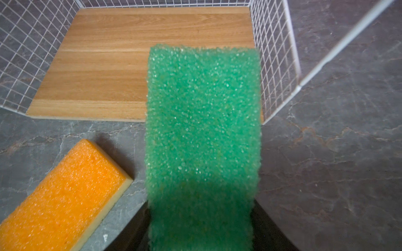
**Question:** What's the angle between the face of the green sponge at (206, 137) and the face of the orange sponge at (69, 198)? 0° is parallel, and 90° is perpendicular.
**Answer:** 16 degrees

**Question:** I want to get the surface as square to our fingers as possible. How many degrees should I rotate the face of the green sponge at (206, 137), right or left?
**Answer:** turn it 5 degrees right

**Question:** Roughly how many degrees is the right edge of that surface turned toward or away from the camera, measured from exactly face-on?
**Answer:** 0 degrees

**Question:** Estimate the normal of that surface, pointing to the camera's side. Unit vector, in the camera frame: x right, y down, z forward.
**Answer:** x=-0.04, y=-0.05, z=-1.00

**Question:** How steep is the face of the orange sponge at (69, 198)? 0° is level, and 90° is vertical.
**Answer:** 0 degrees

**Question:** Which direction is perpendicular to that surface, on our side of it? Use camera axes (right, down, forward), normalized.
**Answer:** x=-0.02, y=-0.32, z=-0.95

